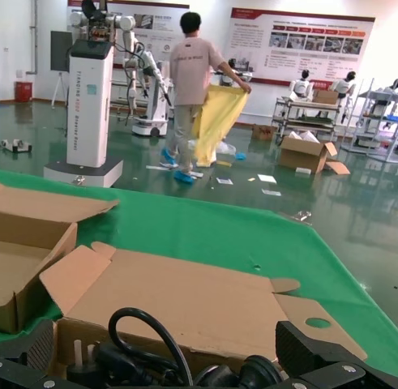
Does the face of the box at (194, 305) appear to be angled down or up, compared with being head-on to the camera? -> Up.
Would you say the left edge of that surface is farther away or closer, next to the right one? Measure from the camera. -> Closer.
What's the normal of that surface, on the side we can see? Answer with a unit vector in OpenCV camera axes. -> [0.16, -0.98, -0.13]
